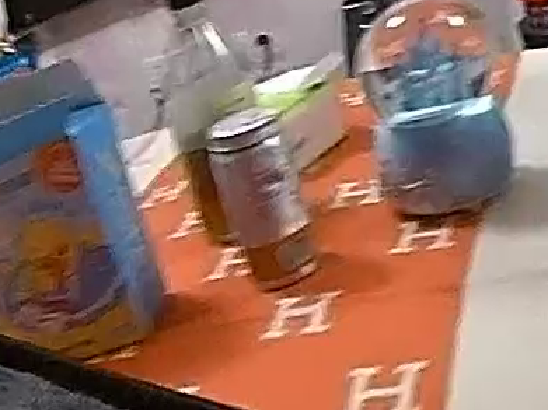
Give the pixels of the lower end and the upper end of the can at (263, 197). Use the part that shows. (294, 282) and (235, 111)
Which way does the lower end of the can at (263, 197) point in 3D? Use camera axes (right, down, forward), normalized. [0.34, 0.89, 0.31]
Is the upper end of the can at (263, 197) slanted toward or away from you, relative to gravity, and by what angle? away by 2°
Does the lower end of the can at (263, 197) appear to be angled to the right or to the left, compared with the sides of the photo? right
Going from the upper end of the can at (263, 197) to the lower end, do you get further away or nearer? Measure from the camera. further away
